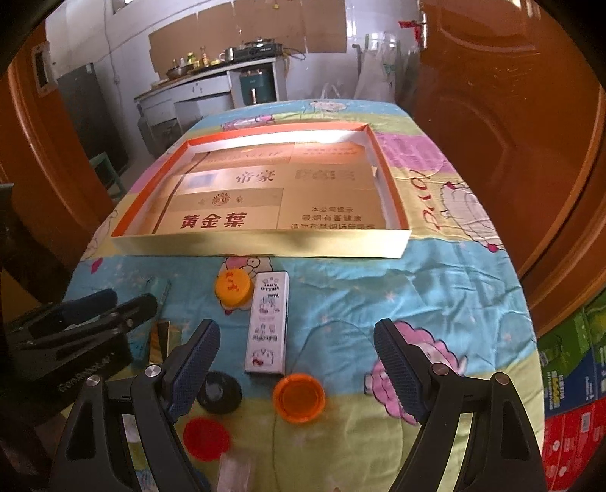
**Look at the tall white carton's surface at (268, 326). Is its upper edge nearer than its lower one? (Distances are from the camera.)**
No

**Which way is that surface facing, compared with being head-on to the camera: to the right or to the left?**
Left

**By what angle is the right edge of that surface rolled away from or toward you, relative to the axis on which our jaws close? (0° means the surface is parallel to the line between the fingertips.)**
6° toward

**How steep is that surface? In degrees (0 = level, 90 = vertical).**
2°

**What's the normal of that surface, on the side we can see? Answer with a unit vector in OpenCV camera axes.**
(-0.09, -0.66, -0.75)

